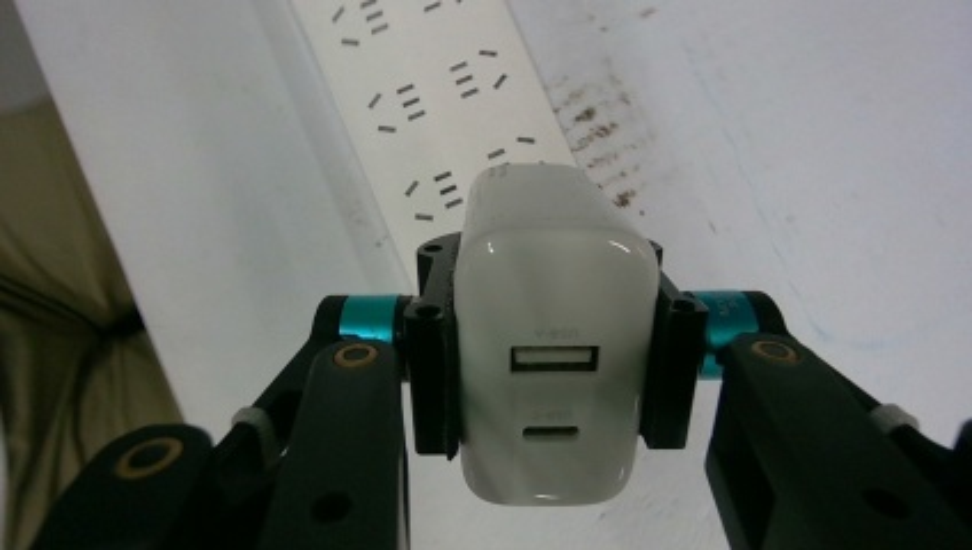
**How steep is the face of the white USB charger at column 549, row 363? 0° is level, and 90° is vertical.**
21 degrees.

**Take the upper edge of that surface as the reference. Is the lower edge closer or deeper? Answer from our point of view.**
Deeper.

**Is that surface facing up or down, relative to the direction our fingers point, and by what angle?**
Down by 2 degrees.

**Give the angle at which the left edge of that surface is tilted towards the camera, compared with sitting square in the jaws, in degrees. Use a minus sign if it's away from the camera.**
0

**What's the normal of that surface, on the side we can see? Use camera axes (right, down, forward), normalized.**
(0.00, 0.34, -0.94)

